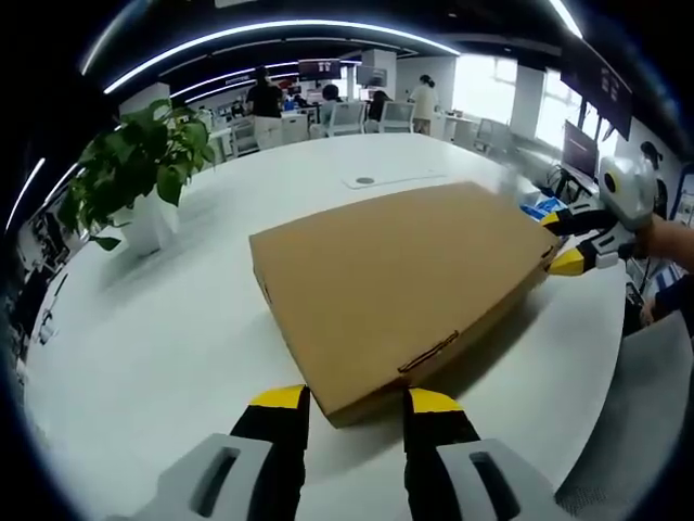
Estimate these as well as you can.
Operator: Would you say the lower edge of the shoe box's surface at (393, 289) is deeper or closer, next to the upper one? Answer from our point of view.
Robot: Closer
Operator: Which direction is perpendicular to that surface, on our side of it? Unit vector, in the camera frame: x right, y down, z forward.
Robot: (-0.04, -0.74, -0.67)
